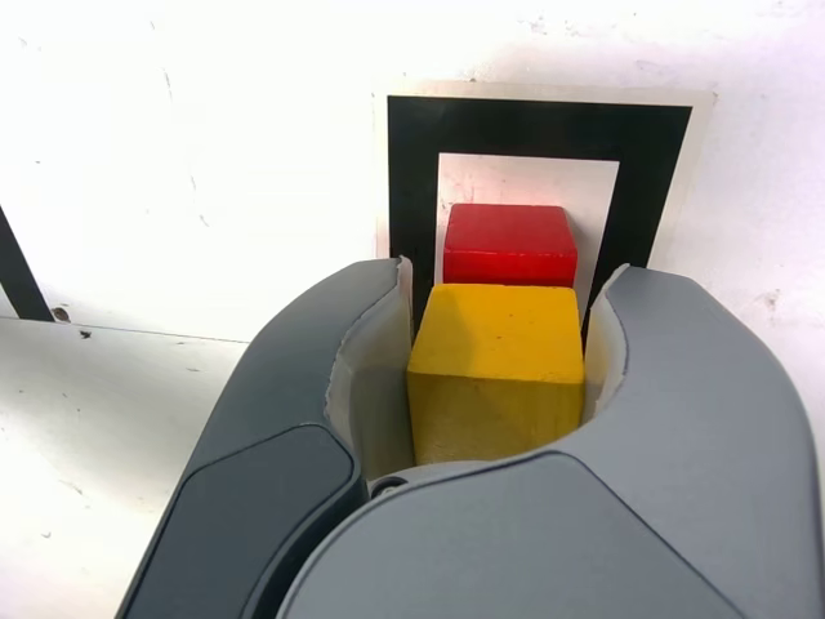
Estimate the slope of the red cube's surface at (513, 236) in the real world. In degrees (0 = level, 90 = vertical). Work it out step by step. Normal (right, down, forward): x=-0.03, y=-0.84, z=-0.54
Up: x=-0.14, y=0.53, z=-0.84
Result: 89°
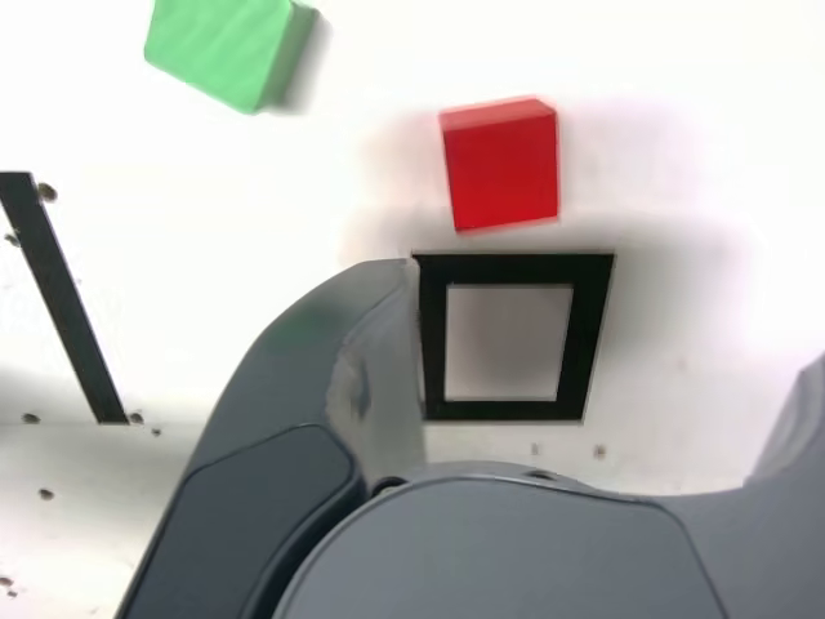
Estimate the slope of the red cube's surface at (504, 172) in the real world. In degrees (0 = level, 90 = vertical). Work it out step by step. Normal (right, down, forward): x=0.04, y=0.52, z=-0.86
Up: x=-0.01, y=0.49, z=-0.87
Result: 4°
